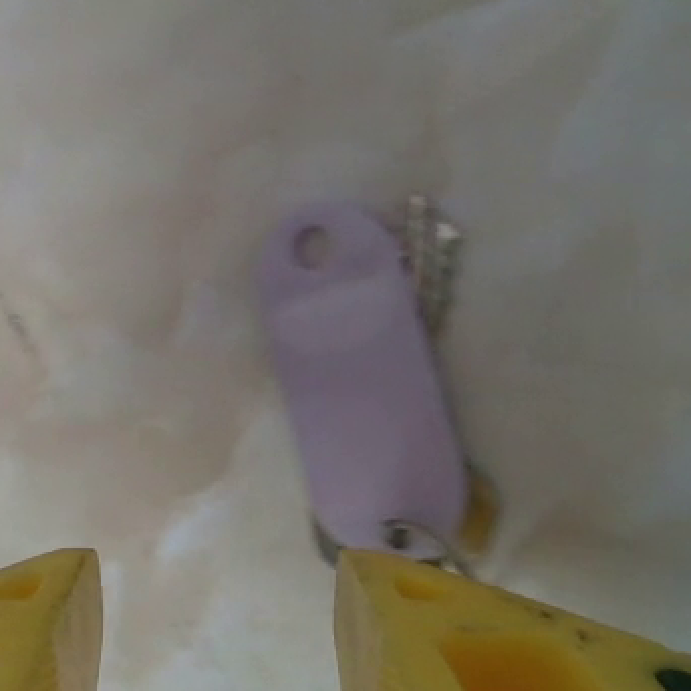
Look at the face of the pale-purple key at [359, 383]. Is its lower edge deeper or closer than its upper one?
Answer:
Deeper
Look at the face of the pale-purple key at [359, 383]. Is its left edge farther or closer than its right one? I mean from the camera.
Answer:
Farther
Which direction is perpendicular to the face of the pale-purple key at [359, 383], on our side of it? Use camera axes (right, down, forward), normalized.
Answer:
x=-0.32, y=0.16, z=-0.93
